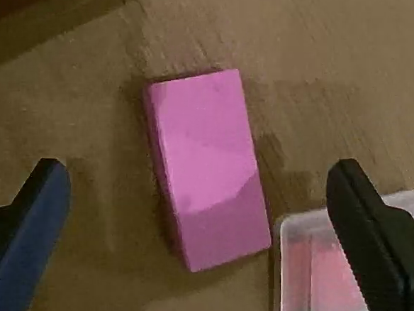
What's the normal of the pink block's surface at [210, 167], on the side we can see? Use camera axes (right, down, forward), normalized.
[0.29, 0.08, -0.95]

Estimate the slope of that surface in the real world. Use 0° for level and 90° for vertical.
4 degrees

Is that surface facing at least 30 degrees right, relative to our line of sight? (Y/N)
N

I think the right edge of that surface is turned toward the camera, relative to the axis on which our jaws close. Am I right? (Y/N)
N

